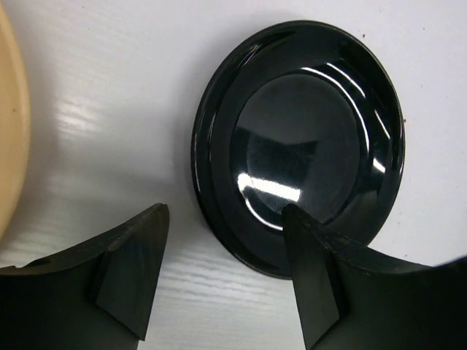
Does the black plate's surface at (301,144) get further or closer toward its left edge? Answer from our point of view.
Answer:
Closer
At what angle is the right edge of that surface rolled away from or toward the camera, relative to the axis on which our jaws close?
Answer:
21° away from the camera
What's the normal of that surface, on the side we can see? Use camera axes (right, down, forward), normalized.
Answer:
x=0.35, y=0.06, z=-0.94
